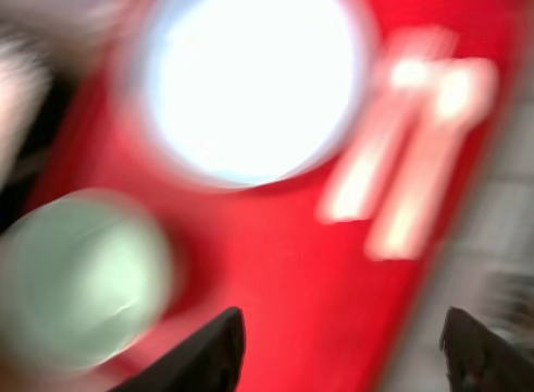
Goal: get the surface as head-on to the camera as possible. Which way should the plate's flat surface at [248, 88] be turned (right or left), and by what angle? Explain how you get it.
Normal (right, down, forward): [-0.29, -0.05, -0.95]
Result: turn it right by 20 deg
